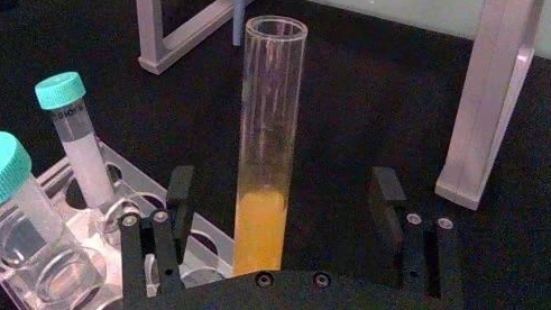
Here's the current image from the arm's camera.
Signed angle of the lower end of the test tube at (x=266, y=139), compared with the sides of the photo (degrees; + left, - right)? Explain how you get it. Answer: Ends: lower (x=255, y=276); upper (x=276, y=16)
Result: 5
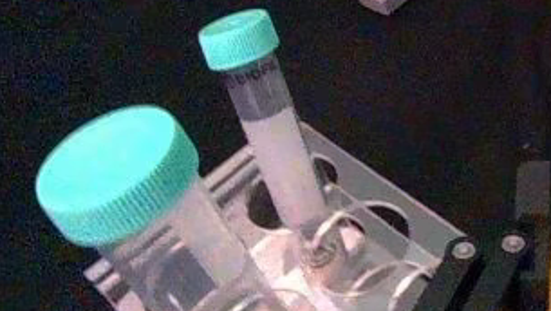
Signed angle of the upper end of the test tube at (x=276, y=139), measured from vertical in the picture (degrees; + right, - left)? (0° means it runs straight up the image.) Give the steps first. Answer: Ends: upper (x=229, y=15); lower (x=325, y=266)
Result: -21
